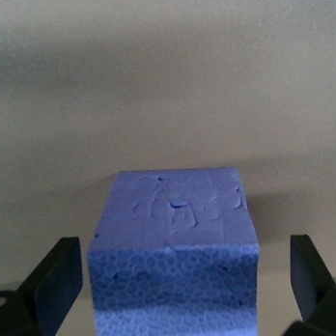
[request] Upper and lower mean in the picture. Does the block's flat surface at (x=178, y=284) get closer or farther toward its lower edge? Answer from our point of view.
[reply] Farther
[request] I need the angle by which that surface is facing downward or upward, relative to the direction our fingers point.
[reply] Down by 6 deg
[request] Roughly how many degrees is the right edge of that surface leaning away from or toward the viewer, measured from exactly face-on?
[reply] Toward by 2 deg
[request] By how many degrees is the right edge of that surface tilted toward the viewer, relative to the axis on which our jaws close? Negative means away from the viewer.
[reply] -2
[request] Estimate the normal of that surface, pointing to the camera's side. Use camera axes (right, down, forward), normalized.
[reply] (-0.06, 0.38, -0.92)
